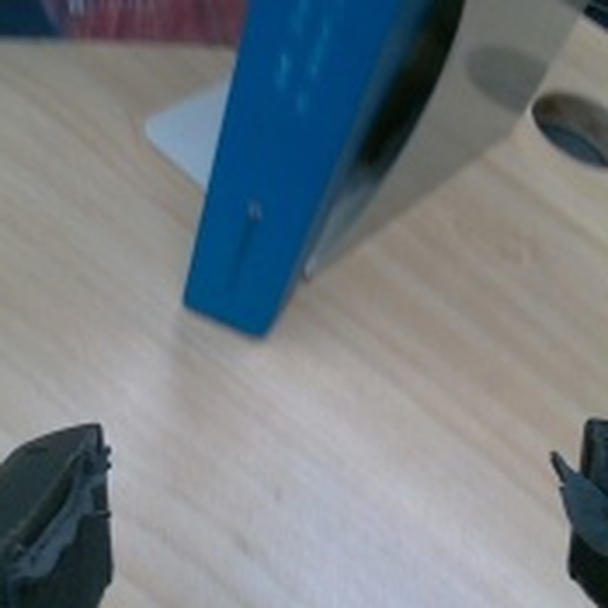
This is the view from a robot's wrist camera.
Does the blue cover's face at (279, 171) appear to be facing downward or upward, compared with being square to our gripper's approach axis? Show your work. Normal (right, down, forward): x=-0.28, y=0.68, z=-0.68
Fingers: x=-0.04, y=-0.15, z=0.99
Result: Down.
